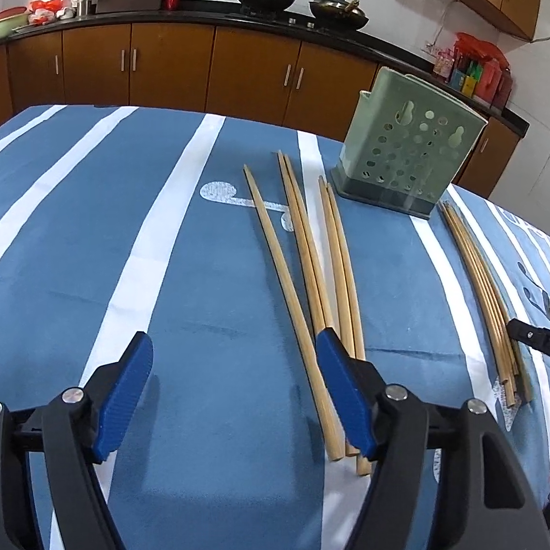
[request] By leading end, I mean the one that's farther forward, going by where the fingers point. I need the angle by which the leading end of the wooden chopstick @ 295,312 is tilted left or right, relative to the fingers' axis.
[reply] Left by 11°.
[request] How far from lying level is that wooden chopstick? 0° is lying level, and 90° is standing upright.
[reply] 0°.
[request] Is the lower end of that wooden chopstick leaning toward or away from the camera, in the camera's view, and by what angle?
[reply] Toward by 37°.
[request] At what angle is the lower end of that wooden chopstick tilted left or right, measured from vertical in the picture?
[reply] Right by 18°.
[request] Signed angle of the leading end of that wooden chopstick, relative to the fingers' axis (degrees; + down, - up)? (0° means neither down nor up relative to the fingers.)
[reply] -33
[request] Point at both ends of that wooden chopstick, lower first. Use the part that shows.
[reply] 338,460 and 245,165
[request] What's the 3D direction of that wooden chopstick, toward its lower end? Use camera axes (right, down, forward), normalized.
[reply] [0.24, 0.78, -0.58]
